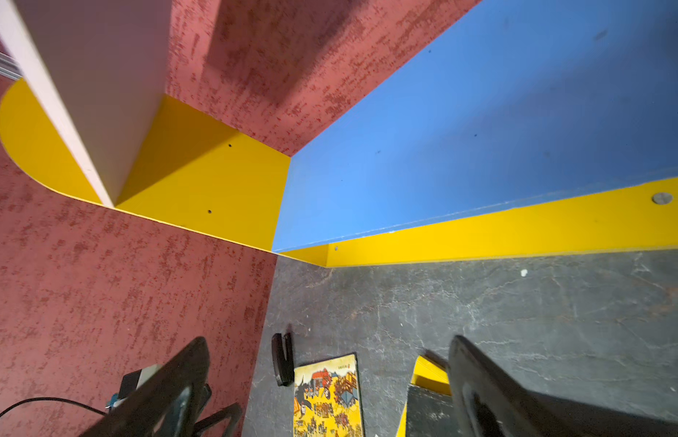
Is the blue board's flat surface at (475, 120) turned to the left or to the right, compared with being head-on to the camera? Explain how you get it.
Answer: Normal (right, down, forward): (-0.78, -0.29, -0.55)
Result: To the left
